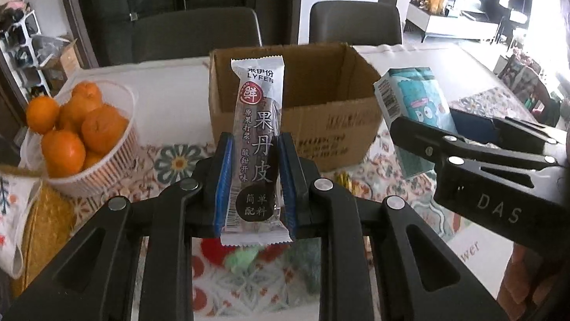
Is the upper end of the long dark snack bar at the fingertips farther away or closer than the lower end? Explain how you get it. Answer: Ends: upper (260,55); lower (251,246)
Axis, lower to upper (right, down, forward): x=0.00, y=-0.98, z=0.22
Result: farther away
